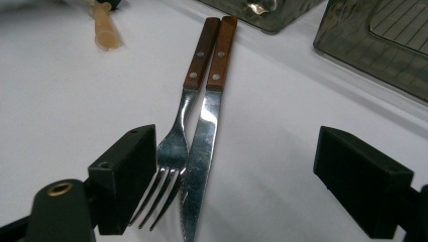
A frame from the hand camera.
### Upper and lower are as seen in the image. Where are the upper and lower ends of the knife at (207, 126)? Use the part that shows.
(230, 16) and (183, 241)

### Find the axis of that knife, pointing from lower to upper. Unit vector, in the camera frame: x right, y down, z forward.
(0.16, -0.84, 0.52)

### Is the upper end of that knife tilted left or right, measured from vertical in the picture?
right

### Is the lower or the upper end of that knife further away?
upper

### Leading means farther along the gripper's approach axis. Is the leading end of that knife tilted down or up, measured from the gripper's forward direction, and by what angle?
41° up

